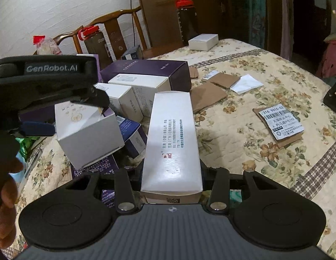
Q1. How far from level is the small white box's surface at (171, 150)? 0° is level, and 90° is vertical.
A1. 10°.

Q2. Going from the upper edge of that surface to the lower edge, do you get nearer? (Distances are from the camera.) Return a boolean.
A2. True

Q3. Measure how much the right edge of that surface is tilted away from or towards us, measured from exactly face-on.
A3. Towards us by 2°.

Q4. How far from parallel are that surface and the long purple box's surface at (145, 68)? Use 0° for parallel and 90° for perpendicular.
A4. 10°.

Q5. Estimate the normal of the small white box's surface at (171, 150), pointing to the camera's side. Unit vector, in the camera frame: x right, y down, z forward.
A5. x=-0.04, y=-0.72, z=-0.69

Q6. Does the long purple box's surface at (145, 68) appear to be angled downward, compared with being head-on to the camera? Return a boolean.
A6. False

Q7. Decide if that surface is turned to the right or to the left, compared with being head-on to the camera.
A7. To the left.

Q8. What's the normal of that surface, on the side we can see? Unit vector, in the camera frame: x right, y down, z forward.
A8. x=-0.21, y=-0.67, z=-0.72

